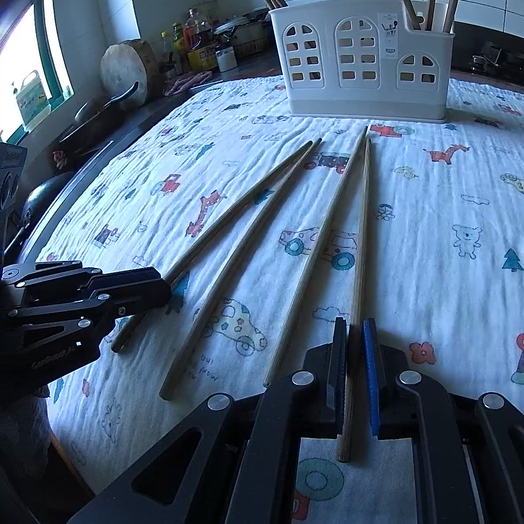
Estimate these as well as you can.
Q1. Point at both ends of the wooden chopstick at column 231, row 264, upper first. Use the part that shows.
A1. column 319, row 139 and column 163, row 399

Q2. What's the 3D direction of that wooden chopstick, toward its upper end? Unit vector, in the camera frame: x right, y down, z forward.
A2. [0.45, -0.78, 0.42]

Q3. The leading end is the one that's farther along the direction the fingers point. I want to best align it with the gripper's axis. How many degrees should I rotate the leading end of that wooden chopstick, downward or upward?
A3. Turn it 40 degrees downward.

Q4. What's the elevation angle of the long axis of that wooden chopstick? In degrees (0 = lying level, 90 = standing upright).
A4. 1 degree.

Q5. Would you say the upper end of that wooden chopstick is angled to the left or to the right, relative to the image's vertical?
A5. To the right.

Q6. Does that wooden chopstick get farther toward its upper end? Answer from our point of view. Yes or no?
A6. Yes.

